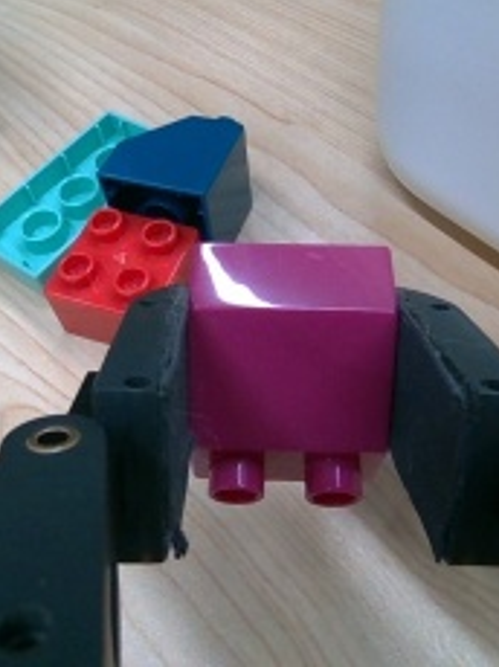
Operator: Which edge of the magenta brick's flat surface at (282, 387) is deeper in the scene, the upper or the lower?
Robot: Lower
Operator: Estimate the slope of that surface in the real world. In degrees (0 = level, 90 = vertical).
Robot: 50 degrees
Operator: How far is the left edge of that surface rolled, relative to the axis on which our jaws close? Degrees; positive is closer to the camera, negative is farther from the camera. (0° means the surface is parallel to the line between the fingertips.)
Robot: -2
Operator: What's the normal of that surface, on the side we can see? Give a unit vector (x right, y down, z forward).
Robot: [-0.01, 0.28, -0.96]
